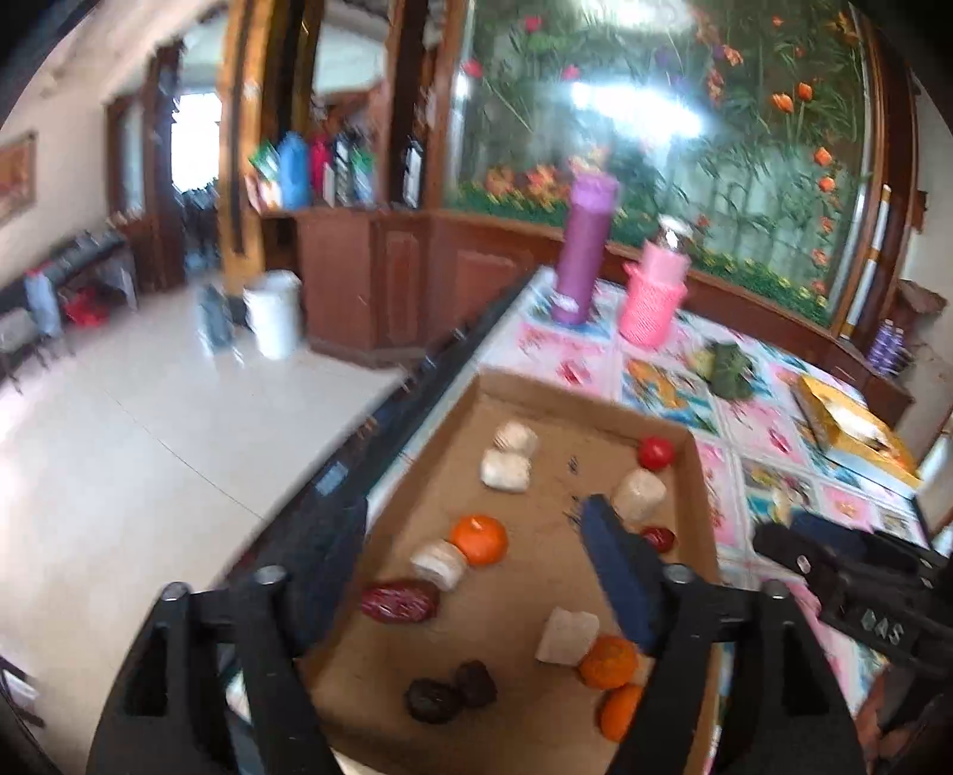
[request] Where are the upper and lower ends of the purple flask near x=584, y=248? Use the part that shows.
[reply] x=597, y=172 and x=567, y=324
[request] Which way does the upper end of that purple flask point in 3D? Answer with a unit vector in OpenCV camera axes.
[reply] [0.09, -0.81, -0.57]
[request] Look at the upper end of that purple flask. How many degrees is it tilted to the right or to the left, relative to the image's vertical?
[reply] Right by 11 degrees.
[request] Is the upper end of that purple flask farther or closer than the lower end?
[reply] Closer.
